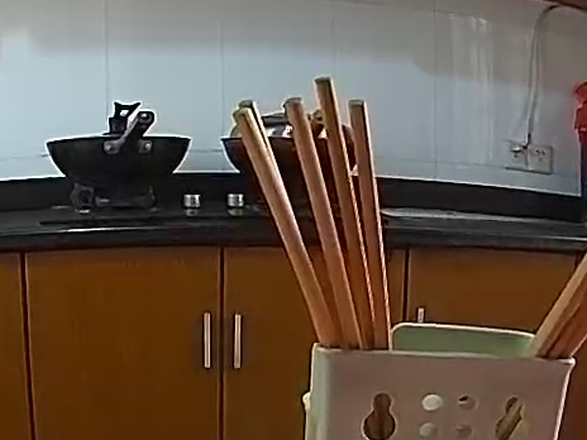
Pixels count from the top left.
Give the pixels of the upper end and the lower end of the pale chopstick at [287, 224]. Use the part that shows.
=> [240, 104] and [330, 347]
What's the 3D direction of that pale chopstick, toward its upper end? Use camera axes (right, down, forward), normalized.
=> (-0.31, -0.88, -0.35)
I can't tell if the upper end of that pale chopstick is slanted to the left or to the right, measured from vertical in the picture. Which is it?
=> to the left
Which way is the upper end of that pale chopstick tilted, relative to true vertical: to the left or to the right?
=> to the left
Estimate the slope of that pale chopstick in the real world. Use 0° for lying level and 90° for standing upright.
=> 62°
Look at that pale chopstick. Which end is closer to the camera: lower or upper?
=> the upper end
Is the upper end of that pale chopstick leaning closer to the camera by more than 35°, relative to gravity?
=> no
